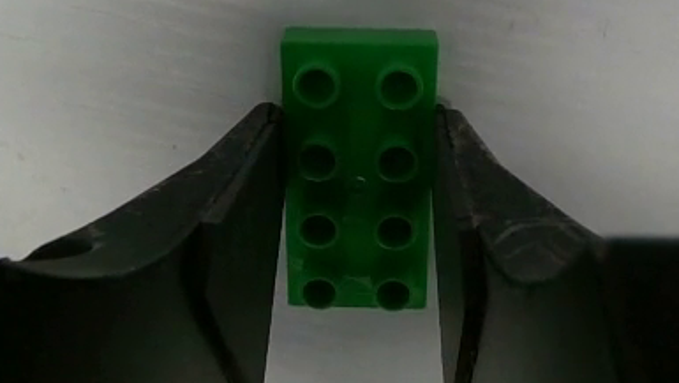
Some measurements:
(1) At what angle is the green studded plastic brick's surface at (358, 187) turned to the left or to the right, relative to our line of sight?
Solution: 3 degrees left
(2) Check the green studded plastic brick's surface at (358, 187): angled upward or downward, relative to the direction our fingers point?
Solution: up
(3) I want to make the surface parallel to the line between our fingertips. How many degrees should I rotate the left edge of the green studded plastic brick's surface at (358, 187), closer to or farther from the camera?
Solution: 0 degrees
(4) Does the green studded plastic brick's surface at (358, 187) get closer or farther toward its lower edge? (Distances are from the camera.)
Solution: farther
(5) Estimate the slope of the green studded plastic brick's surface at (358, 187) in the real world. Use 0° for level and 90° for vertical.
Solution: 2 degrees
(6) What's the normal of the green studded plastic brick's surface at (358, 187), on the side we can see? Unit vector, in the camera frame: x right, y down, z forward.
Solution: (-0.07, 0.48, -0.88)
